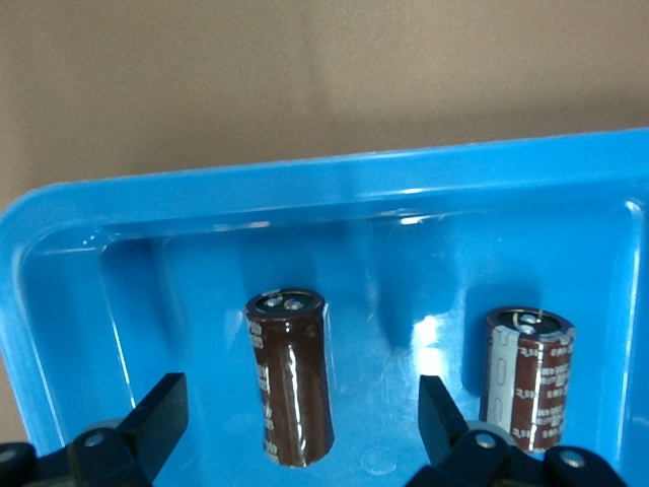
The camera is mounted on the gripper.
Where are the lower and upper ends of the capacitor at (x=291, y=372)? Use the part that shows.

(x=299, y=466) and (x=284, y=289)

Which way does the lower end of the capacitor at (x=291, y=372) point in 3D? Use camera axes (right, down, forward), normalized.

(0.06, 0.98, 0.21)

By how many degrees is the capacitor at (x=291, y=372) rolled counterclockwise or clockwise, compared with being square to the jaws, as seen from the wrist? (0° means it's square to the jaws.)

Counterclockwise by 2 degrees.

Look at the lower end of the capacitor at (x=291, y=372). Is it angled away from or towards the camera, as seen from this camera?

Away.

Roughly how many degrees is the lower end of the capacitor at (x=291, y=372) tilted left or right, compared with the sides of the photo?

Right by 5 degrees.

